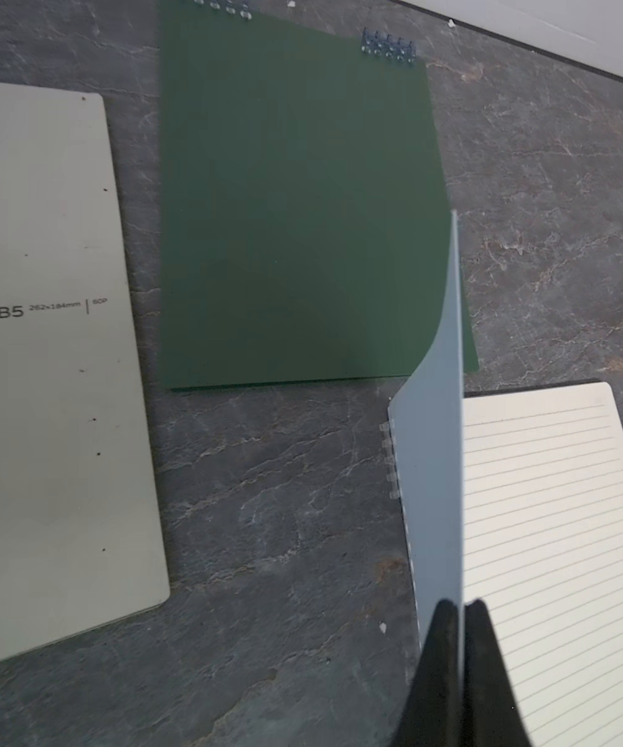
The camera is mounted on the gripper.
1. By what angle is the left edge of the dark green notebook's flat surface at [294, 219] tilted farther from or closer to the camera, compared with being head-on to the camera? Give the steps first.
Normal (right, down, forward): x=0.08, y=-0.30, z=-0.95
Result: 6° closer to the camera
